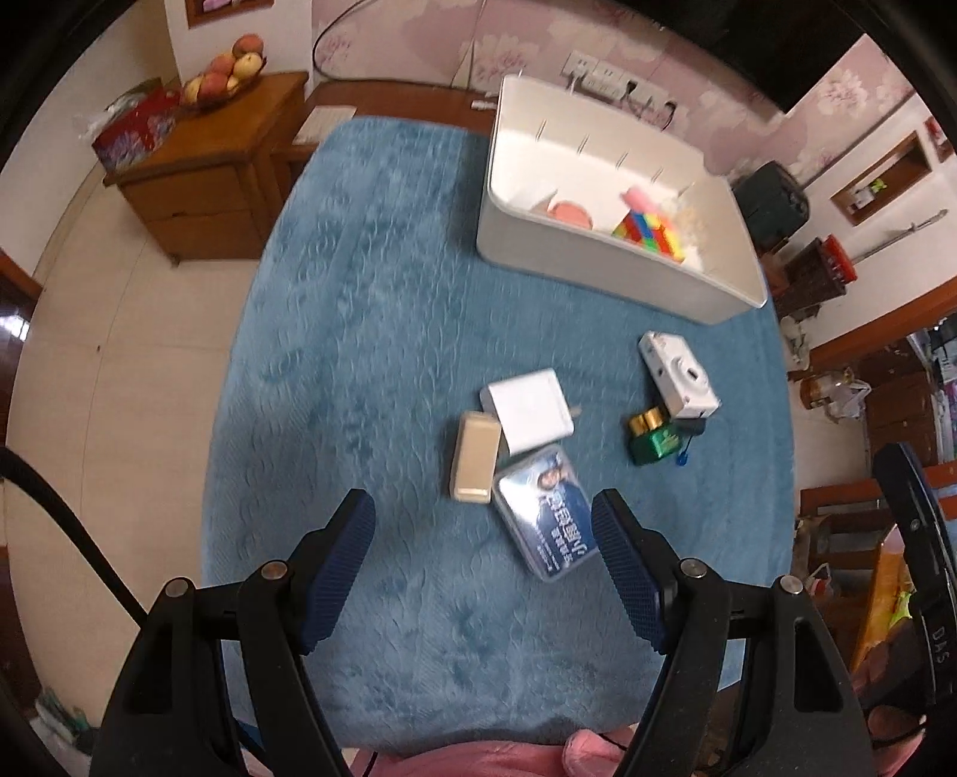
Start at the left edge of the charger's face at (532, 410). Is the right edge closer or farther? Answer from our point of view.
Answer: Farther.
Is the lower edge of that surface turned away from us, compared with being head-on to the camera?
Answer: No.
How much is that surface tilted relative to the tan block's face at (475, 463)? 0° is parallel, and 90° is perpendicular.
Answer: 18°.
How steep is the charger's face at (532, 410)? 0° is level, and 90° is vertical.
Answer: 1°.
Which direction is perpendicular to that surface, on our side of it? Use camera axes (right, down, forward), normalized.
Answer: (0.21, -0.27, -0.94)
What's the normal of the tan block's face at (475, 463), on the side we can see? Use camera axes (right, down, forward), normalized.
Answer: (0.21, 0.04, -0.98)
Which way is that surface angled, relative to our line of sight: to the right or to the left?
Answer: Right.
